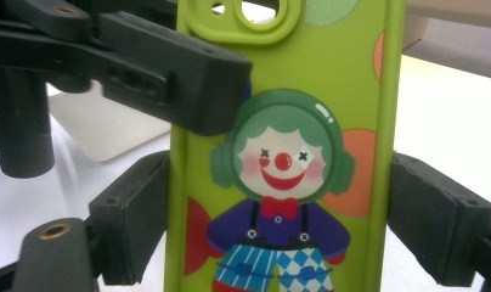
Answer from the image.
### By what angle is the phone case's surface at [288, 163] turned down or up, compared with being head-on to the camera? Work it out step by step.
Normal (right, down, forward): [-0.07, 0.05, -1.00]
Result: 7° down

